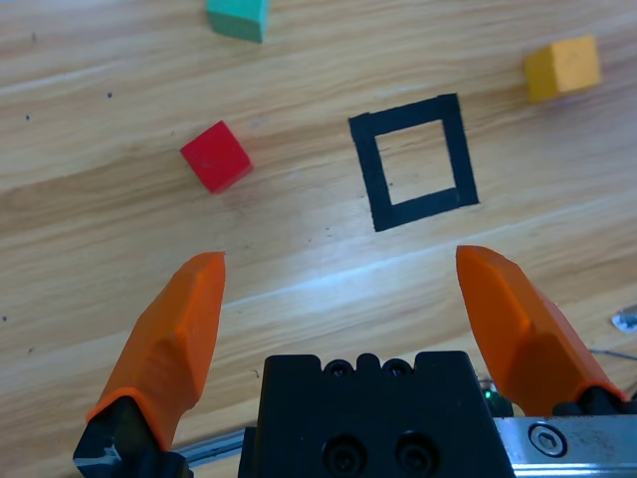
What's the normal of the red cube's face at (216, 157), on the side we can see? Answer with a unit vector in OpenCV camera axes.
[0.10, 0.08, -0.99]

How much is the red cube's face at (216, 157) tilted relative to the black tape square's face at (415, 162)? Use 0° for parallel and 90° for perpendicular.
1 deg.

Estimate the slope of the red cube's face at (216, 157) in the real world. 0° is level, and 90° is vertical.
1 deg.

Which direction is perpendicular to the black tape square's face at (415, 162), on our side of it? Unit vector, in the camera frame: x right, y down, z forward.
[0.11, 0.08, -0.99]

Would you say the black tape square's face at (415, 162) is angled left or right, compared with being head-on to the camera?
Right.

